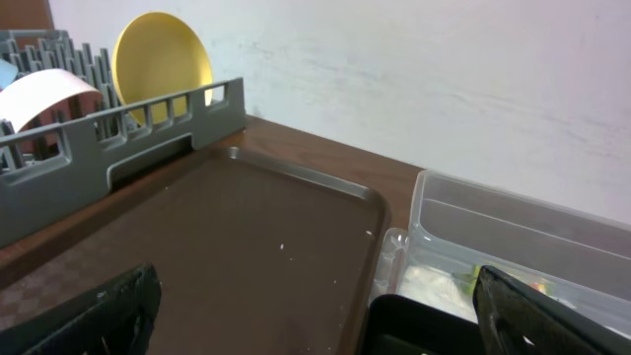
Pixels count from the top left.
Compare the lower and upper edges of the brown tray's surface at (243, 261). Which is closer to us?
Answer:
the lower edge
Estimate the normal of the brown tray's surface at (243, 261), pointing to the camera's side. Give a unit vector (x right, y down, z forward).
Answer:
(0.16, -0.86, -0.49)
